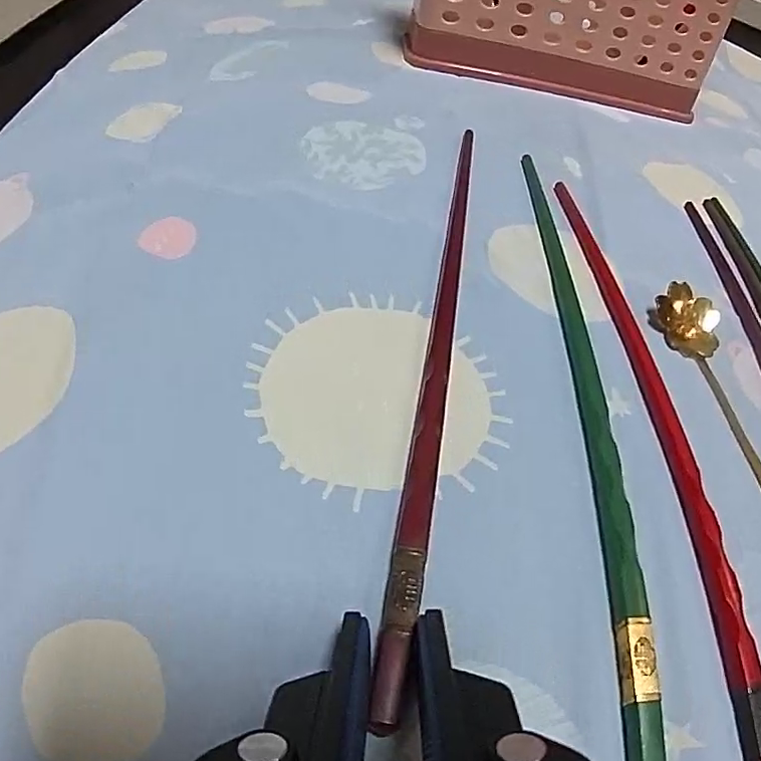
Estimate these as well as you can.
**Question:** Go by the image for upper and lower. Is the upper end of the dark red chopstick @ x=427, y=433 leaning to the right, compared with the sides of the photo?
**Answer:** Yes.

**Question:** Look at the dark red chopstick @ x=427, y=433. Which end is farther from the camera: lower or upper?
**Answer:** The upper end.

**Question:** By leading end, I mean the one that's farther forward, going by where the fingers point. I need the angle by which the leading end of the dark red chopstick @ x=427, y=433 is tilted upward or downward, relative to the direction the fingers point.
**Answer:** Upward by 42 degrees.

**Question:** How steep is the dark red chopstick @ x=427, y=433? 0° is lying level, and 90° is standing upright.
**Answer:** 0 degrees.

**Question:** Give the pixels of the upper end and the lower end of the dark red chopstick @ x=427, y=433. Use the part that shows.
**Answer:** x=468, y=130 and x=380, y=735

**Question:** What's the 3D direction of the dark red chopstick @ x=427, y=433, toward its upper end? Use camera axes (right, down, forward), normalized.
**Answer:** (0.16, -0.74, 0.65)

